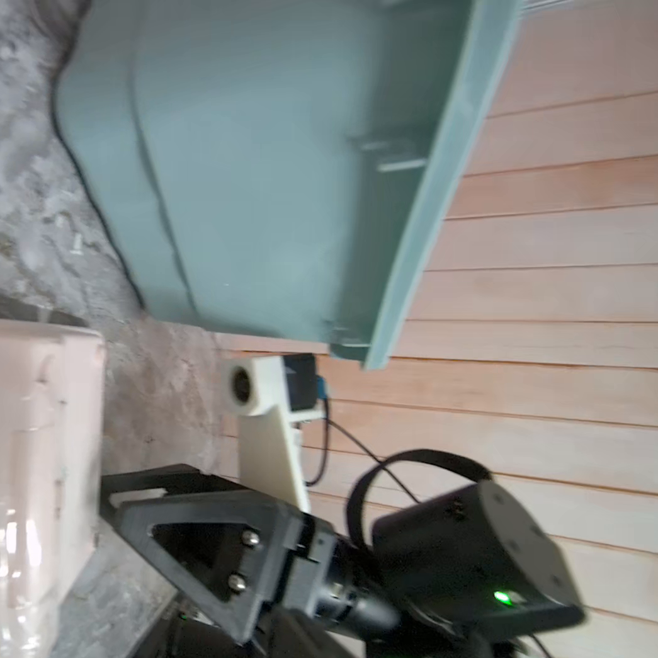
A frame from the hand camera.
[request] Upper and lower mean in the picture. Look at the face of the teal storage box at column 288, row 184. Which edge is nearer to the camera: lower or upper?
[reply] upper
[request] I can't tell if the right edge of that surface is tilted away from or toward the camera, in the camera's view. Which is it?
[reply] toward
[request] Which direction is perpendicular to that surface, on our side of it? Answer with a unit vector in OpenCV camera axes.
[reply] x=-0.19, y=0.82, z=-0.54
